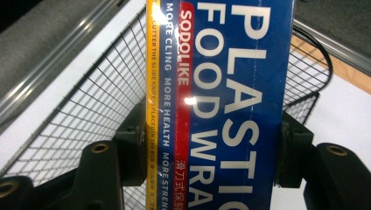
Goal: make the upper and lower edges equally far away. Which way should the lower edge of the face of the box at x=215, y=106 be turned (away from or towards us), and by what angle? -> turn it 7° towards us
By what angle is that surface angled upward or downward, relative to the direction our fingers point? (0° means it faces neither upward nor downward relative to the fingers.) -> 12° up
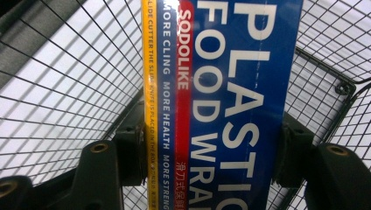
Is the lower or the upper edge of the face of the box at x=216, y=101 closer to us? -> upper
